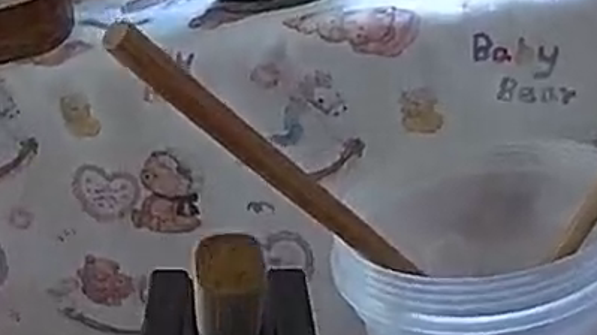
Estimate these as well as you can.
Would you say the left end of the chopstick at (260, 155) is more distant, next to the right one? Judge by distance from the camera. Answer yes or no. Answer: No
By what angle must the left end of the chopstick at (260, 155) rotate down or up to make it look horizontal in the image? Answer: Turn it 39° down
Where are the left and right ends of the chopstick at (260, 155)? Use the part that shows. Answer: (107, 31) and (413, 279)
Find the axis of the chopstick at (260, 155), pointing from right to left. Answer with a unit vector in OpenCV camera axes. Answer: (-0.54, -0.45, -0.71)
